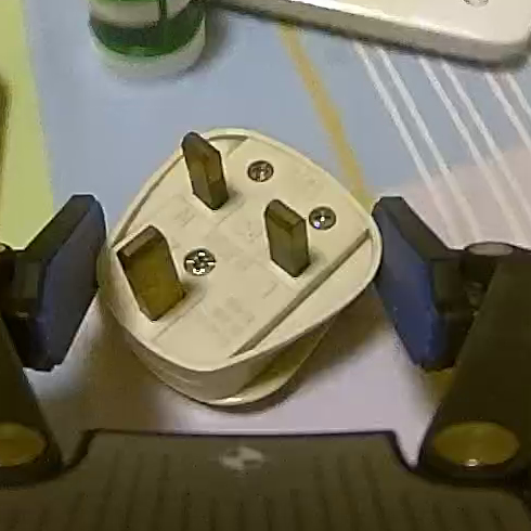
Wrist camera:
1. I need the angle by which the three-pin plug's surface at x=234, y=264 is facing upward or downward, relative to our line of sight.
25 deg upward.
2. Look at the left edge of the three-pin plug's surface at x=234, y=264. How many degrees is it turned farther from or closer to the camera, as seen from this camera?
4 deg farther from the camera.
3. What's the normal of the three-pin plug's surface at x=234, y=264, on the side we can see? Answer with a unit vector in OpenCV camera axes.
x=-0.03, y=-0.42, z=-0.91
